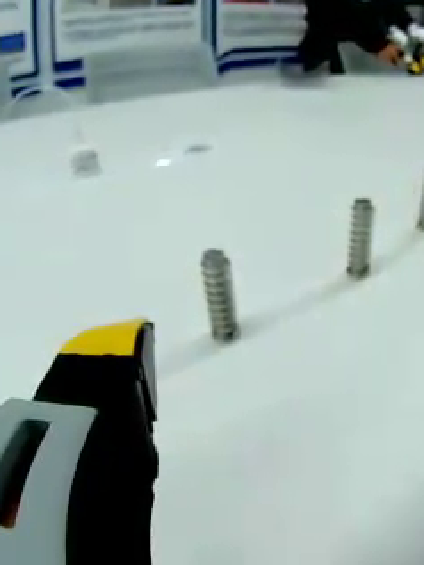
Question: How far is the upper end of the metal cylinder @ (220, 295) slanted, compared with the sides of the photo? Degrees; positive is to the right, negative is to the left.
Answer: -8

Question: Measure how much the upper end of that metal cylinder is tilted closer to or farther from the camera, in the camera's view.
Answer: 39° closer

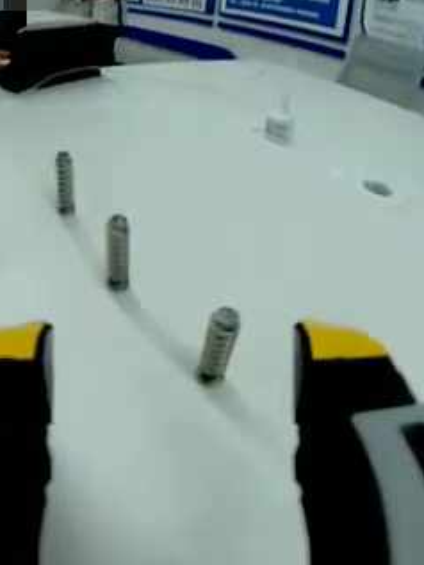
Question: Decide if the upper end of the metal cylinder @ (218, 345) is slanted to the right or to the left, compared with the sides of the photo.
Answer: Right

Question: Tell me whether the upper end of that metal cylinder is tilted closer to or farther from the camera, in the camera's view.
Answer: Closer

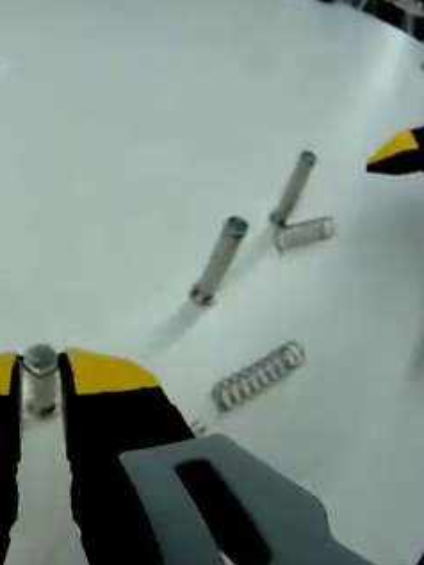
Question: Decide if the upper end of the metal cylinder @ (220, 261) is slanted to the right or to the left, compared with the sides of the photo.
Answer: Right

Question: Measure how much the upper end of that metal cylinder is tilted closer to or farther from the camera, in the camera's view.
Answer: 47° closer

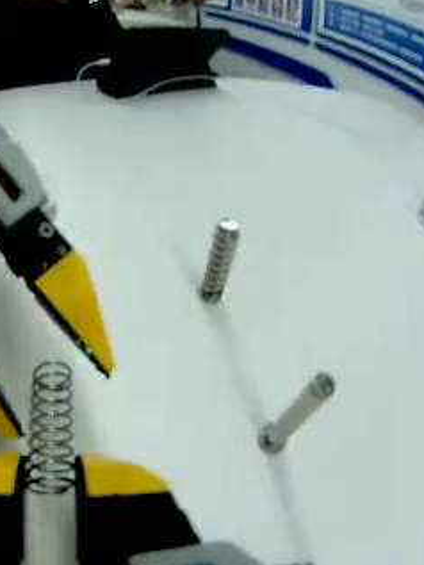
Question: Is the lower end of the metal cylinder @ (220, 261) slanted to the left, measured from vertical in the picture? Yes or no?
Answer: Yes

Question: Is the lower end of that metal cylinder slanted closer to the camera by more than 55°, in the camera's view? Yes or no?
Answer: No

